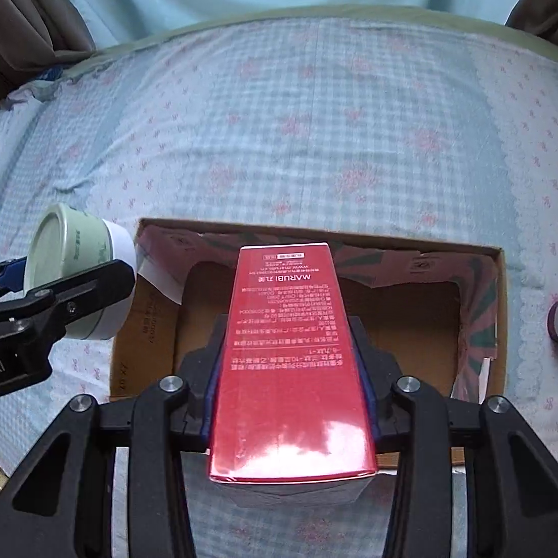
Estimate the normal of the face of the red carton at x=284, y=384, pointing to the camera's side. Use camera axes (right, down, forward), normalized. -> x=-0.04, y=-0.80, z=-0.60
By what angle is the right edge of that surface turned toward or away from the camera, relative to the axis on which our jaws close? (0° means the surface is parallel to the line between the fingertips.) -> Toward by 2 degrees
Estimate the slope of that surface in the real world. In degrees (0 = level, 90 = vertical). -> 43 degrees
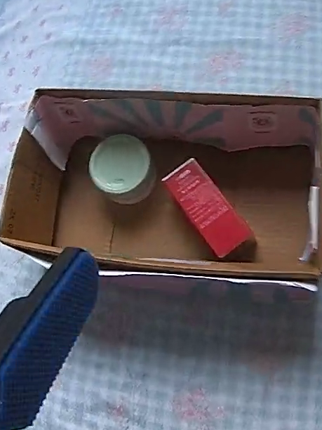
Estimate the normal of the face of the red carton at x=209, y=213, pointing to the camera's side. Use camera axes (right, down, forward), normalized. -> x=-0.31, y=-0.27, z=-0.91
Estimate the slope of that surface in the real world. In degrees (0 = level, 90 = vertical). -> 2 degrees
